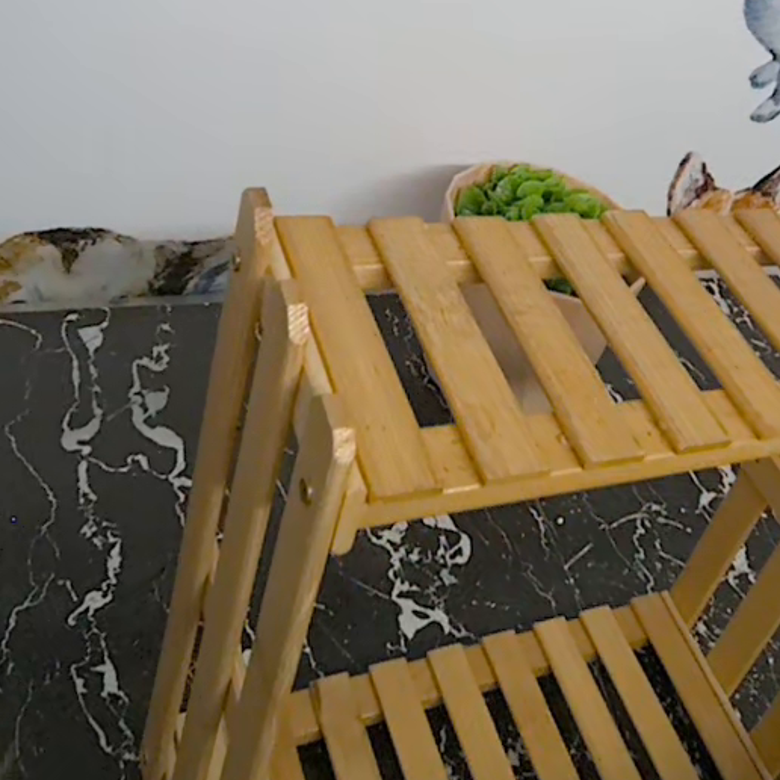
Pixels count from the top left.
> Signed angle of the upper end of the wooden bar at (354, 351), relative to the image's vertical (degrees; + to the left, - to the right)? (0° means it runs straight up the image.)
21
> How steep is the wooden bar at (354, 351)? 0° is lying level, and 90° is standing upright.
1°
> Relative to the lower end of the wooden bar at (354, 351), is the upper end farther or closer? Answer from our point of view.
farther
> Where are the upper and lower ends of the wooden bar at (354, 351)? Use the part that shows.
(299, 209) and (411, 497)
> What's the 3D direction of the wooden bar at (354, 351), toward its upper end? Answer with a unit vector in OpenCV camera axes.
(-0.32, -0.73, 0.61)
